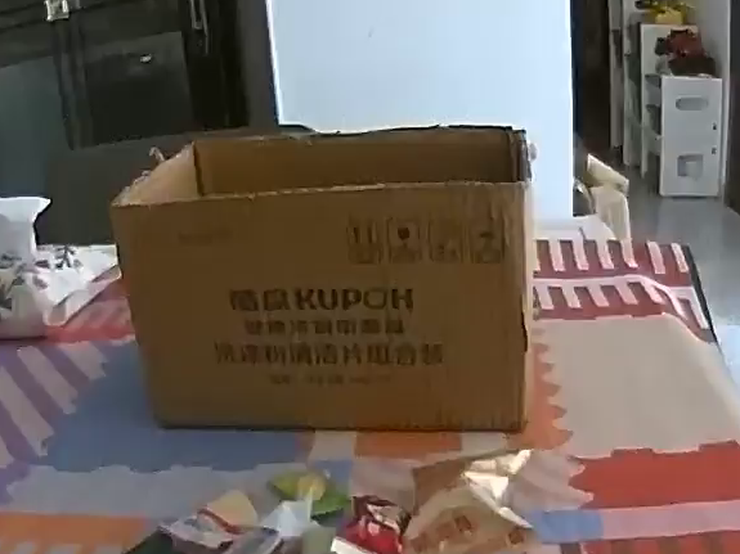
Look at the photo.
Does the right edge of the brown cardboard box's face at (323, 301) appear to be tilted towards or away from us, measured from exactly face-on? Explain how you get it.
Normal (right, down, forward): x=-0.15, y=0.40, z=-0.90
Result: towards us
